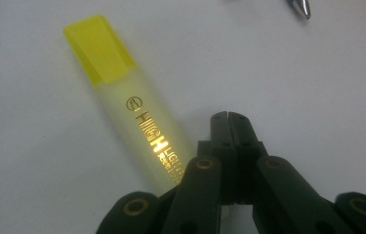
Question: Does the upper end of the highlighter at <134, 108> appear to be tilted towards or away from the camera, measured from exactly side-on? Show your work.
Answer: Ends: upper <80, 21>; lower <181, 181>
Axis, lower to upper (right, down, forward): x=-0.54, y=-0.83, z=0.11
Result: Away

